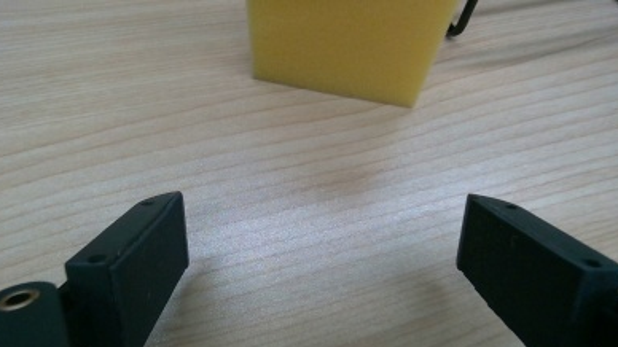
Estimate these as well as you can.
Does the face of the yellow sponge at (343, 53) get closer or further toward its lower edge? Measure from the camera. Further.
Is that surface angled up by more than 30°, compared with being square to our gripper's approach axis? No.
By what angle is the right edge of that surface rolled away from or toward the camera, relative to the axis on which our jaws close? 13° toward the camera.
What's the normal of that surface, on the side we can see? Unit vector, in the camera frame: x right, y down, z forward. (-0.20, 0.81, -0.55)
